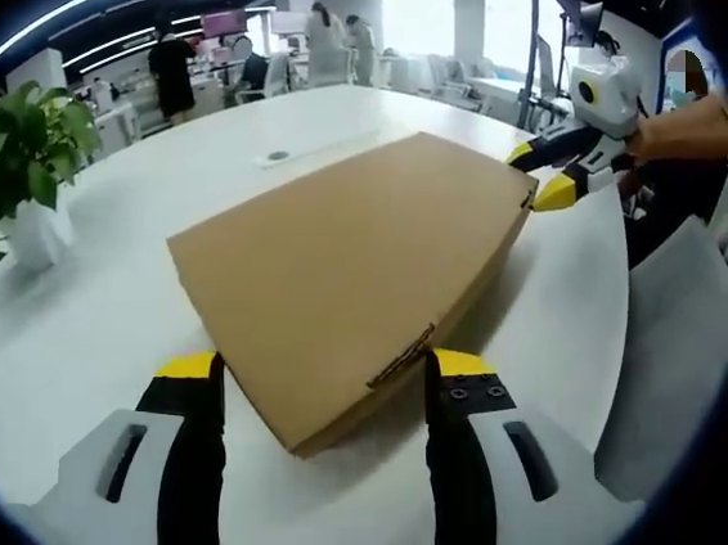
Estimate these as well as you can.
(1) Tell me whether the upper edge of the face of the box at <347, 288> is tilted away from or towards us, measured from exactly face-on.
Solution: Away from us.
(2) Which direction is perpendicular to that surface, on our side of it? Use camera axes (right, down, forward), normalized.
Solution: x=0.05, y=-0.67, z=-0.74
